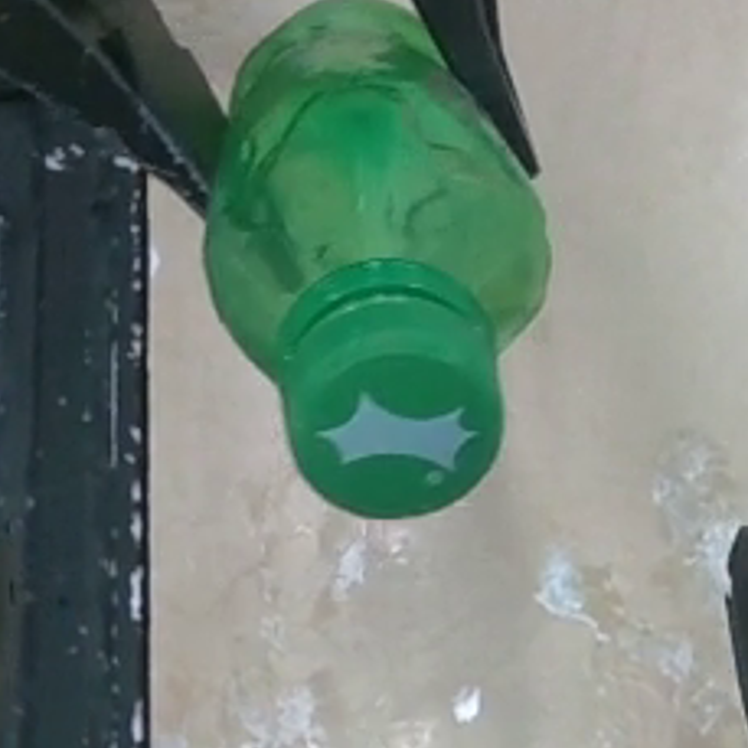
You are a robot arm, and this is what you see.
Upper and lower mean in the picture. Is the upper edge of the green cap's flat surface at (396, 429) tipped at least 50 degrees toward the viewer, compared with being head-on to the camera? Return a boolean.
False

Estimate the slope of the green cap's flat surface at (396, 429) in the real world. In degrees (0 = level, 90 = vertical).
46 degrees.

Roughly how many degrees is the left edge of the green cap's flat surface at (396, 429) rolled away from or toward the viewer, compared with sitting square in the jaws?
0 degrees.

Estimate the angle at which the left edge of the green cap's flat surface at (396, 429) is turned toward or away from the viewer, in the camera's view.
Toward the viewer by 1 degree.

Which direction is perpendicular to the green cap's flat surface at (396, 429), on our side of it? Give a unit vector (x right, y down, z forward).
x=-0.01, y=0.42, z=-0.91

